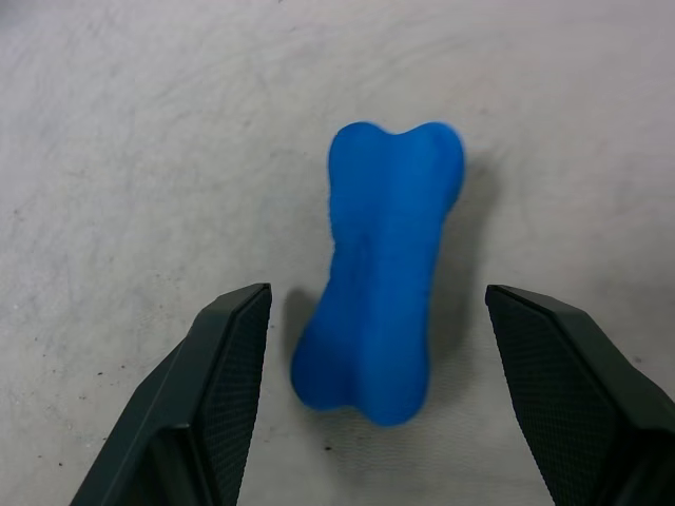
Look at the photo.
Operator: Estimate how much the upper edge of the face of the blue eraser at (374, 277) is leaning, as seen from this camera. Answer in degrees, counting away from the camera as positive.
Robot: 15
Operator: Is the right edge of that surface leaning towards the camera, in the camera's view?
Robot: Yes
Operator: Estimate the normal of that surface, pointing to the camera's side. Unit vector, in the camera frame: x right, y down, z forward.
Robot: x=-0.44, y=-0.29, z=-0.85
